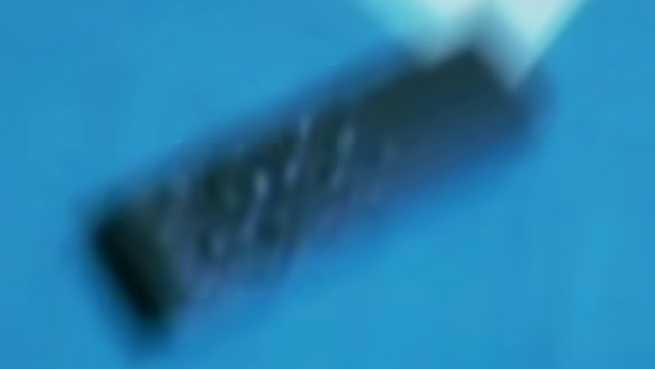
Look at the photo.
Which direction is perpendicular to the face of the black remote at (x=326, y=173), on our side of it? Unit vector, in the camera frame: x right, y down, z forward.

x=0.60, y=-0.47, z=-0.65

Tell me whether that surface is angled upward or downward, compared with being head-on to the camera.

Up

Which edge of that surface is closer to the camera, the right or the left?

Left

